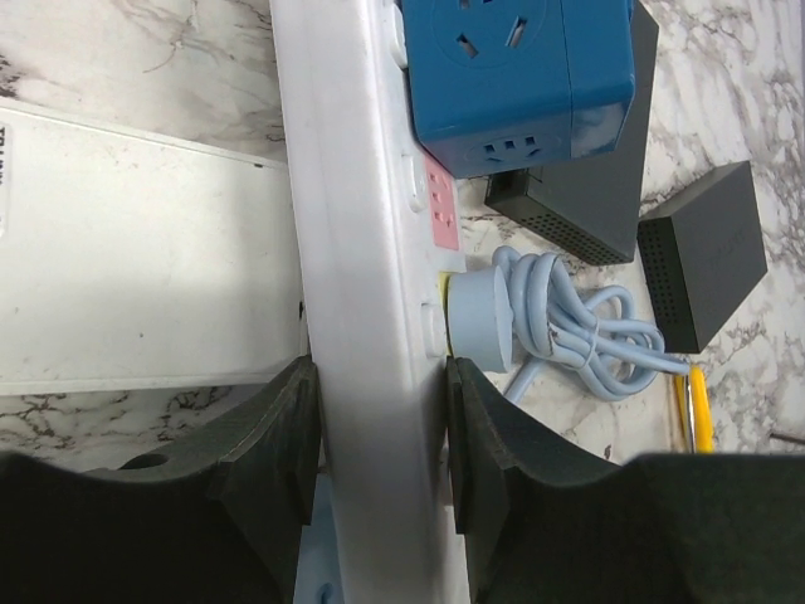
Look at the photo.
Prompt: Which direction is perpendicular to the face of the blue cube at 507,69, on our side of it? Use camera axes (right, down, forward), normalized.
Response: x=-0.29, y=0.09, z=-0.95

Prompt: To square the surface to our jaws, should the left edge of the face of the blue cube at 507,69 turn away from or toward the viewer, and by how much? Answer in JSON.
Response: {"turn": "toward", "degrees": 16}

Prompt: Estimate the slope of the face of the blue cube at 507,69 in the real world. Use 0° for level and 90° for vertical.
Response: 54°

